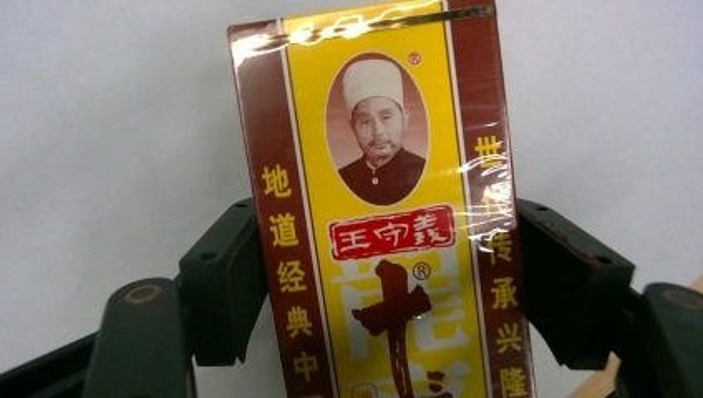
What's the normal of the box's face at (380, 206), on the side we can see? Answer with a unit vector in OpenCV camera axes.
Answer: [0.02, 0.13, -0.99]
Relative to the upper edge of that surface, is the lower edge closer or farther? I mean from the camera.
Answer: farther
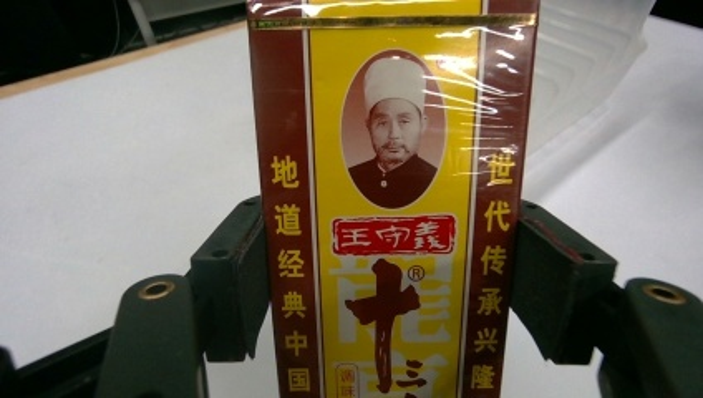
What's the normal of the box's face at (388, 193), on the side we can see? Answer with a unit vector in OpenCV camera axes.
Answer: [0.00, 0.26, -0.97]
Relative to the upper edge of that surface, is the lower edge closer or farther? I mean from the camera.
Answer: farther
